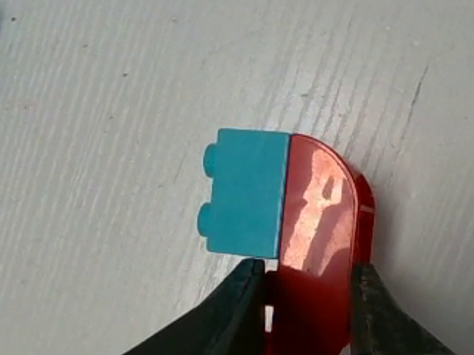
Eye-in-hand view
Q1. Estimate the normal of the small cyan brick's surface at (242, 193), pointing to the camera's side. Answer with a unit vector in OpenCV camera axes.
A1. [-0.37, -0.04, -0.93]

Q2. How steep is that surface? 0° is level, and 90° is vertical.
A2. 5°

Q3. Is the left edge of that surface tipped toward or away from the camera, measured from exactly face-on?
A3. Away

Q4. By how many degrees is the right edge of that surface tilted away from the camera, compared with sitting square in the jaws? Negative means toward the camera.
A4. -12

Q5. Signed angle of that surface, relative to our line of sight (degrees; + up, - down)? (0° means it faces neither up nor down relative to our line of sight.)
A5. 1

